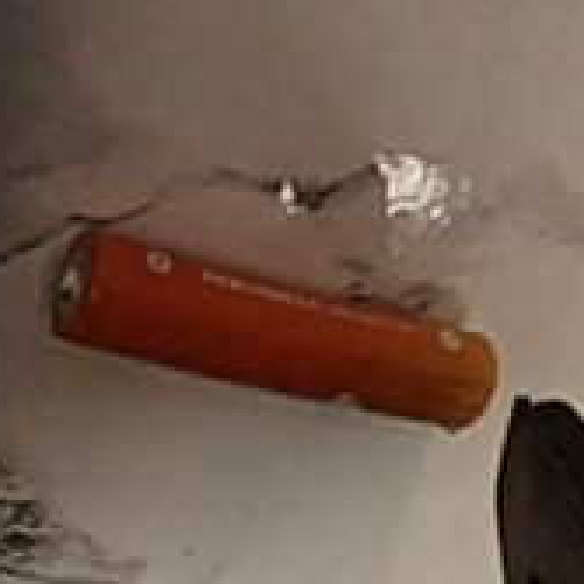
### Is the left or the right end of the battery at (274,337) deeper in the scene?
right

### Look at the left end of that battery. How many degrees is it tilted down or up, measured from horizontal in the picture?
up by 15 deg

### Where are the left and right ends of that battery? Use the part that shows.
(56,274) and (494,390)

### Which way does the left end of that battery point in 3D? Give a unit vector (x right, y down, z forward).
(-0.85, -0.25, -0.47)

